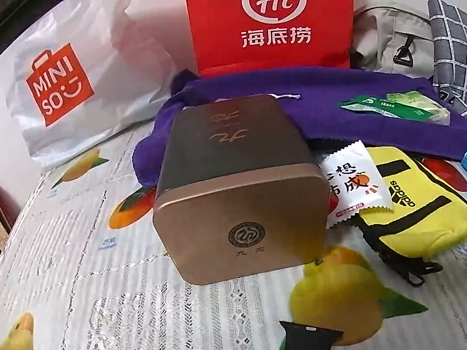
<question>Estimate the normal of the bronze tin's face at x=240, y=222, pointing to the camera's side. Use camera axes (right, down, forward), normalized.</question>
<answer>(0.09, 0.50, -0.86)</answer>
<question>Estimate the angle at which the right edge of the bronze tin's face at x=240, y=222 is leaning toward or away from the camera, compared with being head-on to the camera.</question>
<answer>9 degrees away.</answer>
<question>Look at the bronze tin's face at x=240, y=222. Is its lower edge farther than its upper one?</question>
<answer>Yep.</answer>
